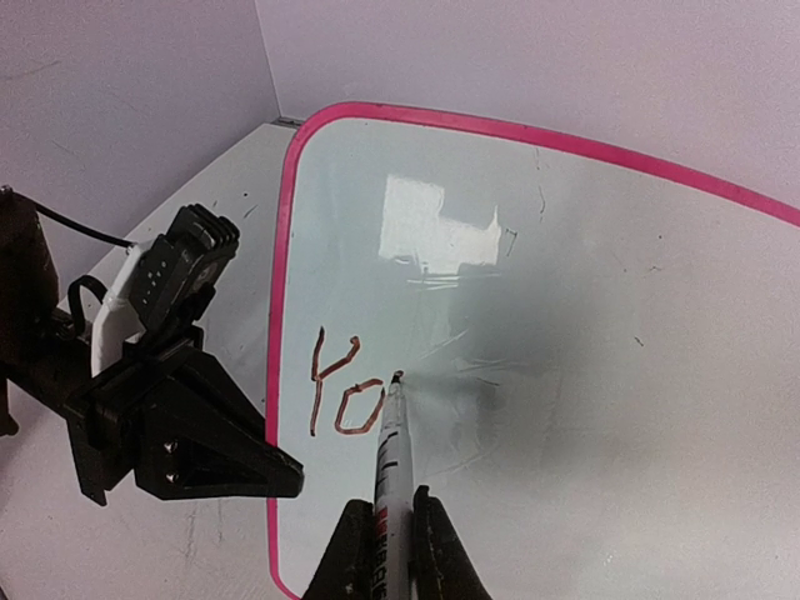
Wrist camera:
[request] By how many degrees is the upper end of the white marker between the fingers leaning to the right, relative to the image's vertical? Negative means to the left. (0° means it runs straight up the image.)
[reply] 1
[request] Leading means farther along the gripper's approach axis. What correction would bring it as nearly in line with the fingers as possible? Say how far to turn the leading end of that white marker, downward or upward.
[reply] Turn it 15° upward
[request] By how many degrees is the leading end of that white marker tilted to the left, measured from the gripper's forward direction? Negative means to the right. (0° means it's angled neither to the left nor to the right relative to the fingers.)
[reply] -1
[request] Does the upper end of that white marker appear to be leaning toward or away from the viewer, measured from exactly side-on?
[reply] Away from the viewer
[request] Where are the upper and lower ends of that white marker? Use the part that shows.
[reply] (395, 371) and (391, 599)
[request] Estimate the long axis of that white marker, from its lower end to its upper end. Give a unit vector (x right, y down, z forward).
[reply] (-0.01, -0.20, 0.98)
